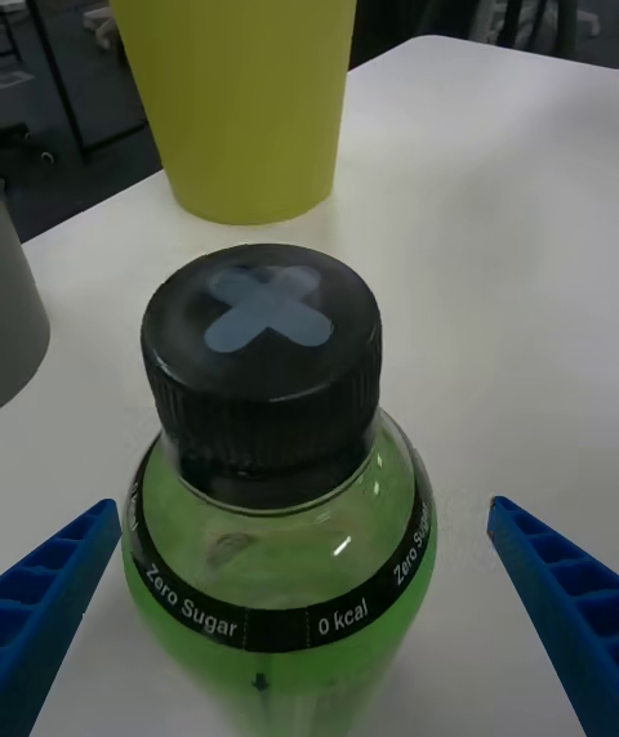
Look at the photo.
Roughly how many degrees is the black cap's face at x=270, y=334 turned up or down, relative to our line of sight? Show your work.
Normal (right, down, forward): x=0.00, y=-0.65, z=-0.76
Result: 44 deg up
